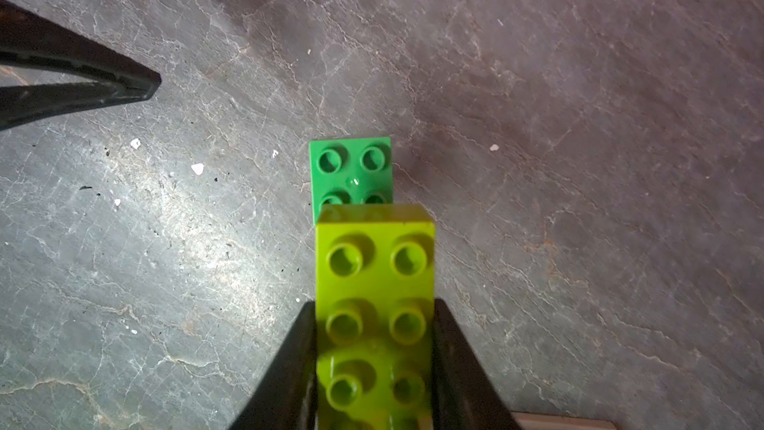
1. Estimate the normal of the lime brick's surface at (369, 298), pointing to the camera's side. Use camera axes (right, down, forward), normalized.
(0.10, 0.24, -0.97)
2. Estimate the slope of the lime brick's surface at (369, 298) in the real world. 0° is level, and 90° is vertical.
2 deg
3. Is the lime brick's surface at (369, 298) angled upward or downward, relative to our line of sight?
downward
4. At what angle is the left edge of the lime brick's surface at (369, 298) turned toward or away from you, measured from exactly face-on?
toward me by 4 deg
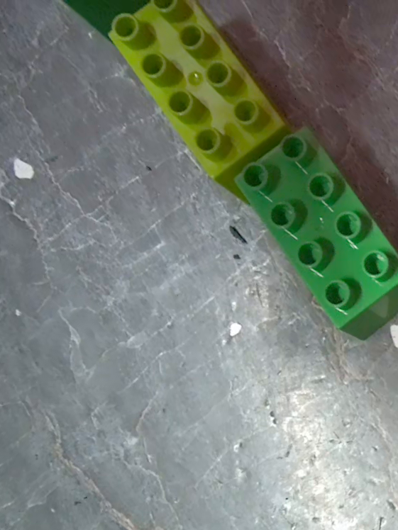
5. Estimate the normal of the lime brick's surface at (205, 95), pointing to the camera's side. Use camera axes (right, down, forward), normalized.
(-0.58, -0.29, -0.76)
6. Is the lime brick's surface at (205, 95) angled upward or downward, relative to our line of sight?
upward
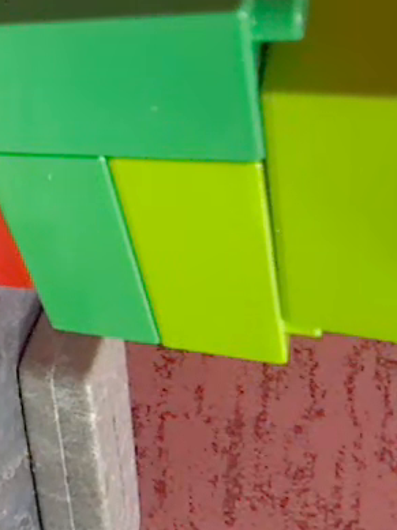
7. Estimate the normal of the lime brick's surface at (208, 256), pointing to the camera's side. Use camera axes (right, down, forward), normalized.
(-0.12, 0.84, -0.52)
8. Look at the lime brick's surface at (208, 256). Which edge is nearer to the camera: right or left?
the right edge
